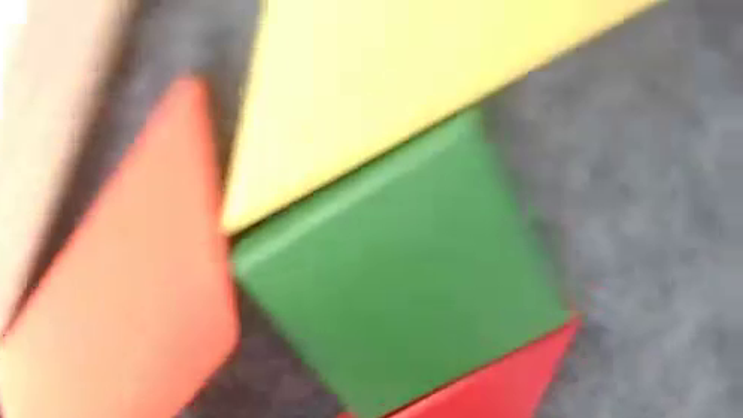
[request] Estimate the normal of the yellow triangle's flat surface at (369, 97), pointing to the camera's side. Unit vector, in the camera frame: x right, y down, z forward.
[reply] [0.06, 0.29, -0.95]
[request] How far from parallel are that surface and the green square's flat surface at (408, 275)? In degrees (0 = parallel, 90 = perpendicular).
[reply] 8 degrees
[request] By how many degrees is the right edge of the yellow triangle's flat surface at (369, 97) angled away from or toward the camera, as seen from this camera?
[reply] away from the camera by 3 degrees
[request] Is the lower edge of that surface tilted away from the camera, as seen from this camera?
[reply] yes
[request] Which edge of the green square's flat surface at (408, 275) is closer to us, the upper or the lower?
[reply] the upper edge
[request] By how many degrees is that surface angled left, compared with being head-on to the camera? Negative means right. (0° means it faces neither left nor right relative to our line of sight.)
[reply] -11
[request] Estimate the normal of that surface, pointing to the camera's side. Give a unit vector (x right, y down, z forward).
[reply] [0.13, 0.40, -0.91]
